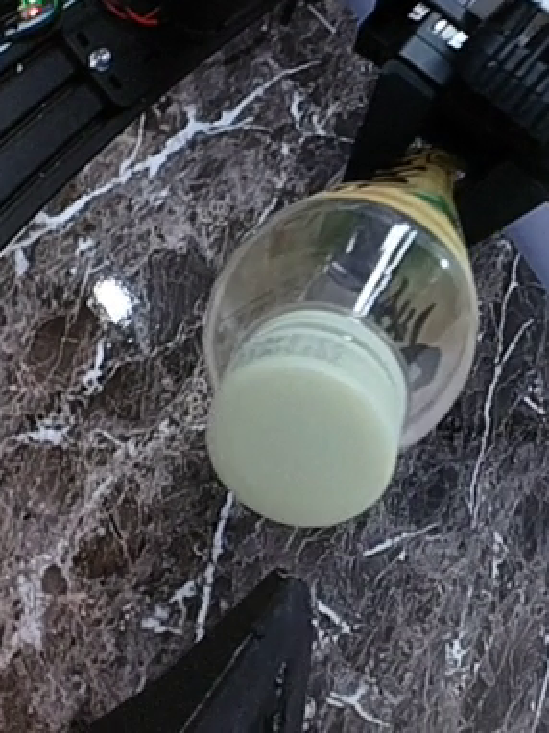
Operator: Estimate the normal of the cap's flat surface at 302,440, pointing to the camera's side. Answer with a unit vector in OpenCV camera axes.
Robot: [-0.15, 0.41, -0.90]
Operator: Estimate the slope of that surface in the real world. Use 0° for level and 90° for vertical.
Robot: 52°
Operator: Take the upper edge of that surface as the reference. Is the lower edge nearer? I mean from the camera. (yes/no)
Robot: No
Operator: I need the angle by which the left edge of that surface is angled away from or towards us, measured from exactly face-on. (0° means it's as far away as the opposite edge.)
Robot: Away by 7°
